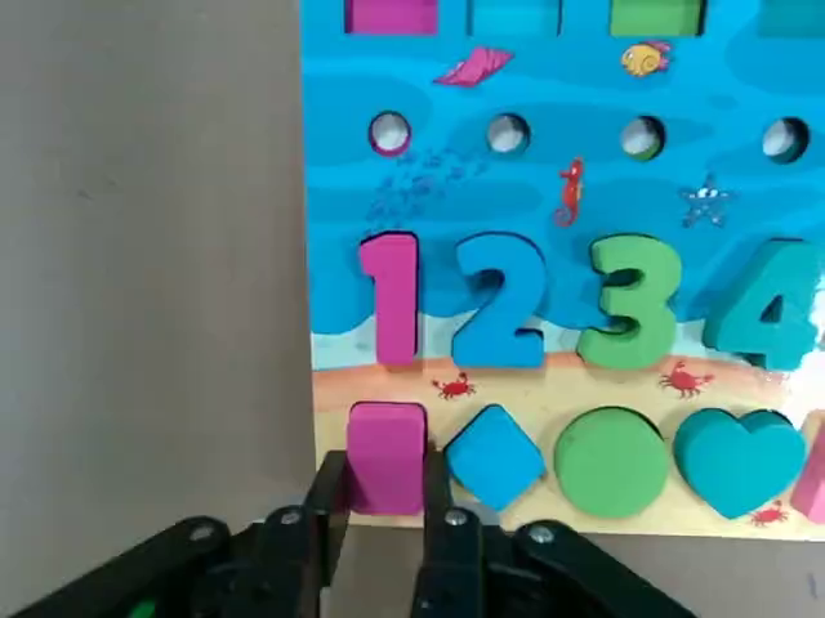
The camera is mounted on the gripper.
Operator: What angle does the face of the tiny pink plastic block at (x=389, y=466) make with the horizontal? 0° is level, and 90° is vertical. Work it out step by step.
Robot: Normal (right, down, forward): [0.00, 0.12, -0.99]
Up: [-0.07, 0.20, -0.98]
Result: 6°.
